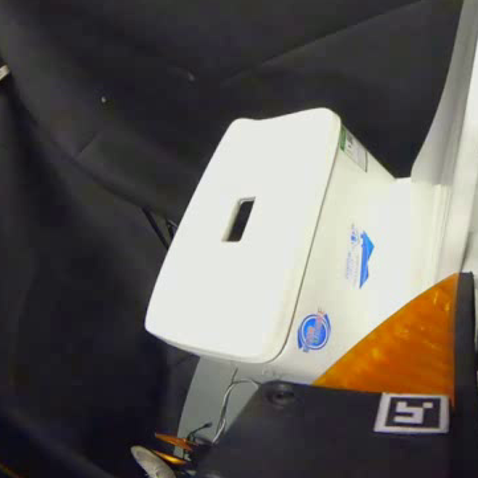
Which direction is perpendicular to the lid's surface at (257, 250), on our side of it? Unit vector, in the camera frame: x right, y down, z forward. x=-0.56, y=-0.52, z=-0.65
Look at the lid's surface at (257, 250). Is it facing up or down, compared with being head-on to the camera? up
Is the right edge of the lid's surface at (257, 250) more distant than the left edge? no
